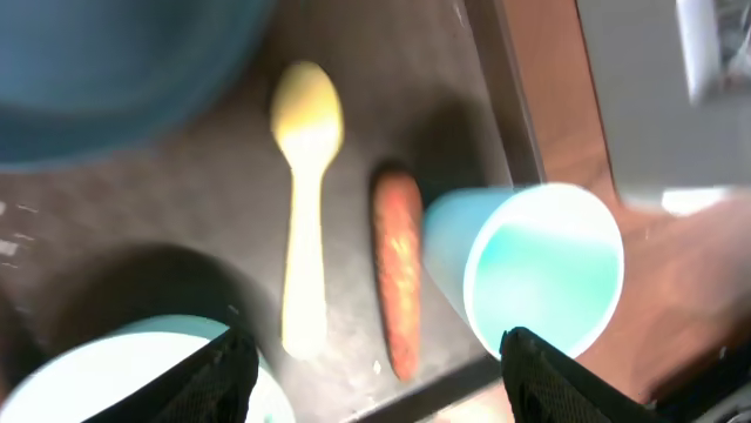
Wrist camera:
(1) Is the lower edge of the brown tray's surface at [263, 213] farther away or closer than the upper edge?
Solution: Farther away
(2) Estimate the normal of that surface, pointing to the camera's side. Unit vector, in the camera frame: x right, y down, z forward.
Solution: [0.23, 0.14, -0.96]
